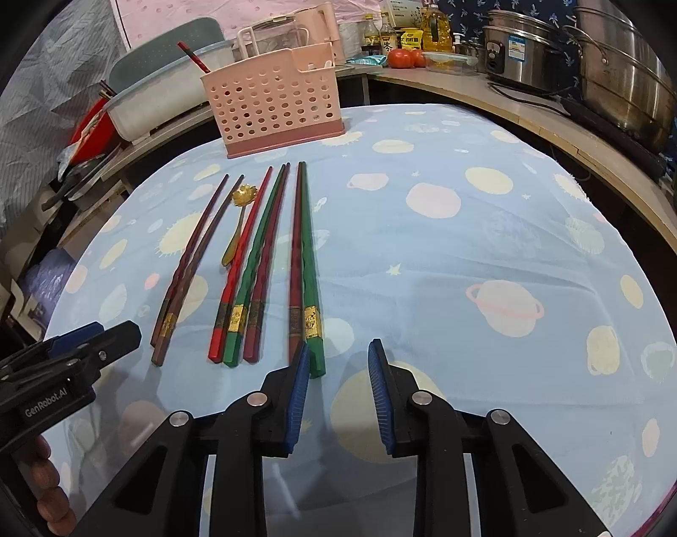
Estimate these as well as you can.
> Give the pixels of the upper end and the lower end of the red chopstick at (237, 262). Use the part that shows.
(271, 166) and (213, 362)
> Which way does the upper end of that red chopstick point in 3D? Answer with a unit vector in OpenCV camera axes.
[-0.04, -0.73, 0.68]
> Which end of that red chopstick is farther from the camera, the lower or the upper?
the upper end
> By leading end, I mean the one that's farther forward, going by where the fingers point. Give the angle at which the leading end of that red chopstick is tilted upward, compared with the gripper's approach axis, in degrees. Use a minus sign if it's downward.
36
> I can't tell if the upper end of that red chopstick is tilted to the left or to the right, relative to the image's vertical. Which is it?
to the right
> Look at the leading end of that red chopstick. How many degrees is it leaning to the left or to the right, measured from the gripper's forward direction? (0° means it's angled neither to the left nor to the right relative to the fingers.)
to the left by 3 deg
